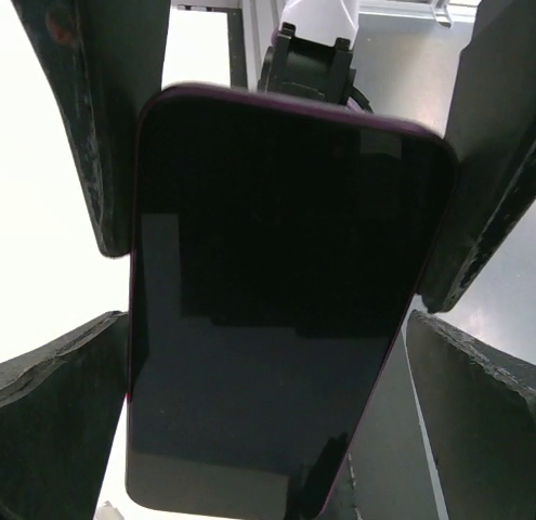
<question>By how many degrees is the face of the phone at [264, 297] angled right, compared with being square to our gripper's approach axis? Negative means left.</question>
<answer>0</answer>
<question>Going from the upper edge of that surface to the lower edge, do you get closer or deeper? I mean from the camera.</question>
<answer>deeper</answer>
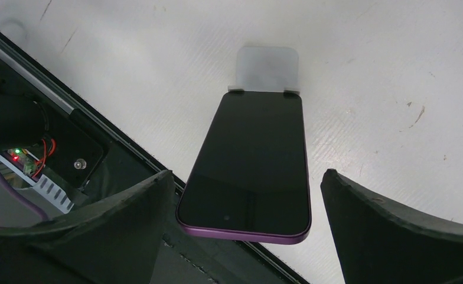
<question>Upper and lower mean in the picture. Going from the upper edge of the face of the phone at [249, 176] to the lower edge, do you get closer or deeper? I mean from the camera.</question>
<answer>closer</answer>
